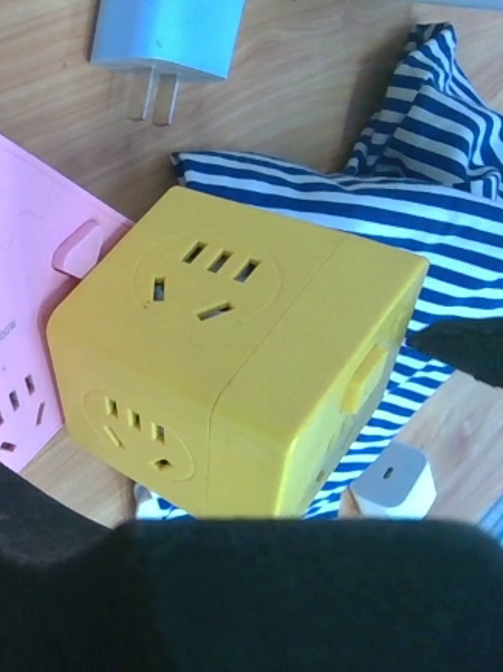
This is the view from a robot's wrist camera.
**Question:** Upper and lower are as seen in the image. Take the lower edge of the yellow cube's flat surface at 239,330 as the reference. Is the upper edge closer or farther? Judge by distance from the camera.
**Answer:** farther

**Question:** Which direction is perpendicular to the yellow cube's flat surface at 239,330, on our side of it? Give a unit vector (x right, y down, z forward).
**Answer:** (0.05, -0.59, -0.81)

